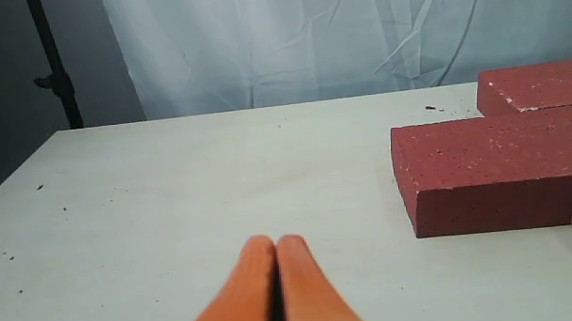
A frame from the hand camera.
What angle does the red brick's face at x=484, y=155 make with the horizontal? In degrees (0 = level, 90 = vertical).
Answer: 0°
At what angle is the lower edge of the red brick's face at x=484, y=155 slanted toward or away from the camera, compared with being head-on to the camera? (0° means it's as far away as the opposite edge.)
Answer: 59° toward
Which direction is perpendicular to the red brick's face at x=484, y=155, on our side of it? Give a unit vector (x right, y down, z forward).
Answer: x=-0.14, y=-0.85, z=-0.50
